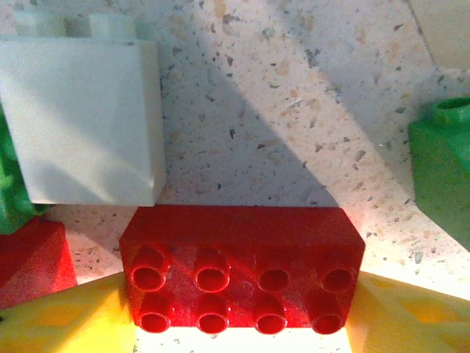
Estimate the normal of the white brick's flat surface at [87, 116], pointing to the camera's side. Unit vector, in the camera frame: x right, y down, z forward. [0.02, 0.40, -0.92]
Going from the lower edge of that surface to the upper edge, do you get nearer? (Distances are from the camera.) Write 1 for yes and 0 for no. 1
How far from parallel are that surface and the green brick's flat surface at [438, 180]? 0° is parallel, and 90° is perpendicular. 90°
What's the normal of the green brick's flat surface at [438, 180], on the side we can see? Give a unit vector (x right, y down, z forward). [-0.95, 0.30, 0.11]
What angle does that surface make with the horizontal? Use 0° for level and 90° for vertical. 89°
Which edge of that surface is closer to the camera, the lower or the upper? Upper
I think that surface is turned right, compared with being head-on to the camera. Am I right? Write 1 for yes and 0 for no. 0
